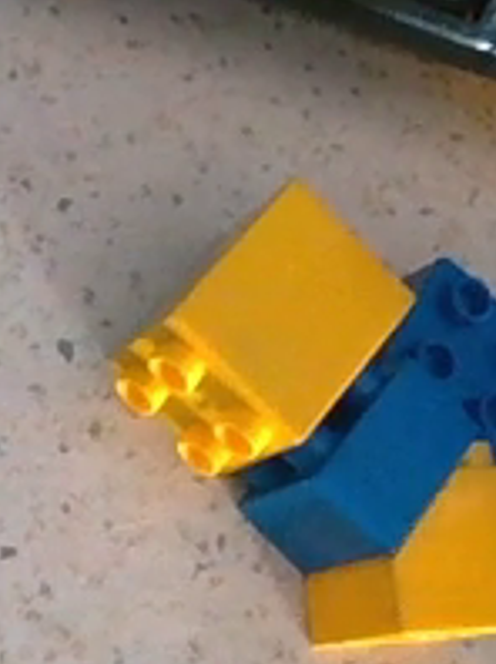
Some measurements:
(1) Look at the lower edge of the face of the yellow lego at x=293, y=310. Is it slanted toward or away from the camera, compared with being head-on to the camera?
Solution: toward the camera
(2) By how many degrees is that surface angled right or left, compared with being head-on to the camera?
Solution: 28 deg right
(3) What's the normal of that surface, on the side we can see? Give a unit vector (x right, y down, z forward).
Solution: (0.42, -0.29, -0.86)
